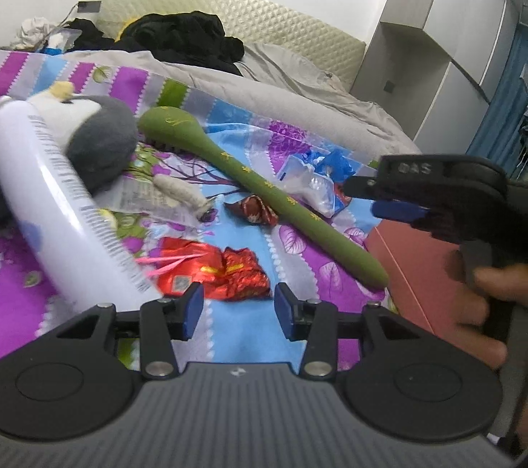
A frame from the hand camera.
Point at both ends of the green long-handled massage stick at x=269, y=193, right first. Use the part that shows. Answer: x=386, y=285 and x=146, y=108
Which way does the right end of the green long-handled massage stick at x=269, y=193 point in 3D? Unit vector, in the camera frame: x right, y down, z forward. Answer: (0.76, 0.61, -0.21)
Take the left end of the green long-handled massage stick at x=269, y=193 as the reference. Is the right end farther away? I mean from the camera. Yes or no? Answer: no
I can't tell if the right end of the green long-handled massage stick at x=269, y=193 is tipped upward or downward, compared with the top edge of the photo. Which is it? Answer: down
